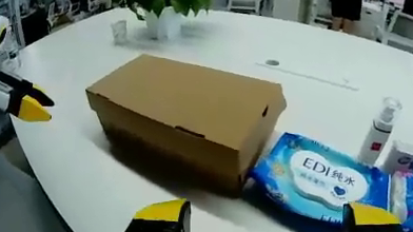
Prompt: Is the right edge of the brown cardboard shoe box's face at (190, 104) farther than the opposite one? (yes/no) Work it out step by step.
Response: Normal (right, down, forward): (-0.09, -0.78, -0.61)
Result: no

